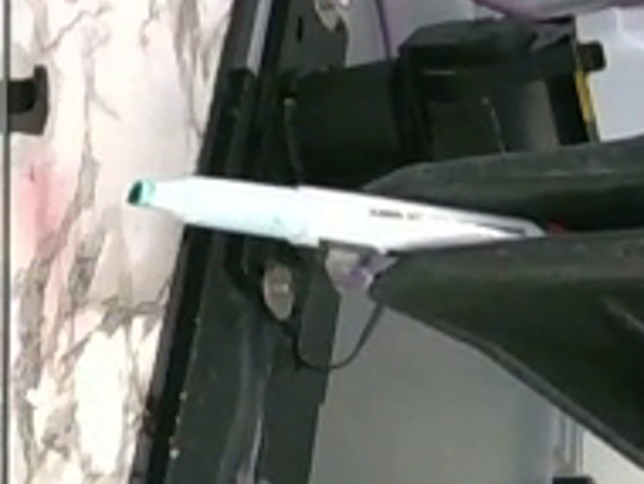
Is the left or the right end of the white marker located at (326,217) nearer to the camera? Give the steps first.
Ends: right (539,239); left (129,197)
Axis, left to right (right, down, forward): x=0.91, y=0.09, z=0.39
Result: left

